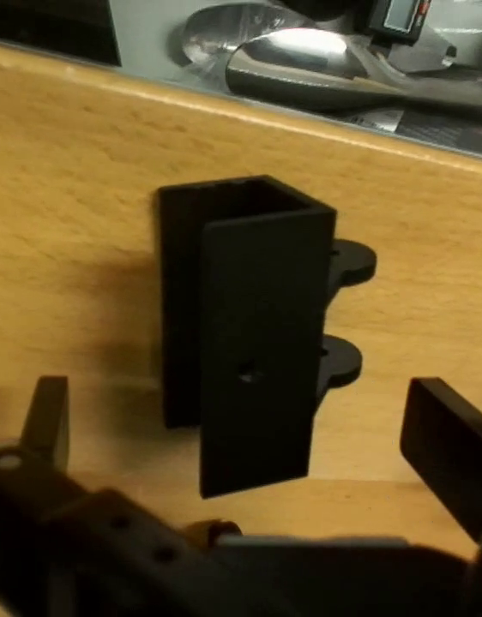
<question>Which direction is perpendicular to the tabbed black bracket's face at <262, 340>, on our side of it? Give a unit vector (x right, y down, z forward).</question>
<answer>x=0.37, y=0.40, z=-0.84</answer>
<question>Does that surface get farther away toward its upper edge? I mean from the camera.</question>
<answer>No</answer>
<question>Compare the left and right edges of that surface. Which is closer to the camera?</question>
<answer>The left edge</answer>
